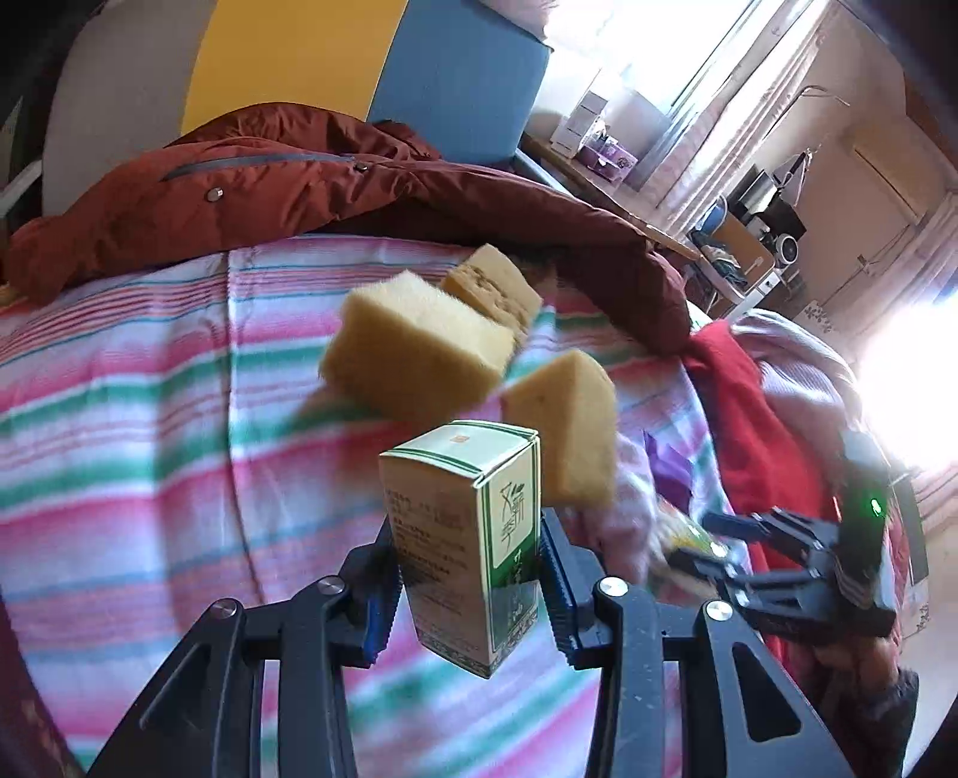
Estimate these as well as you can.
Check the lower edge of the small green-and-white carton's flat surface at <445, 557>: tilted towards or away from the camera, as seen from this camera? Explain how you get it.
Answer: Normal (right, down, forward): (-0.47, 0.22, -0.85)
Result: away
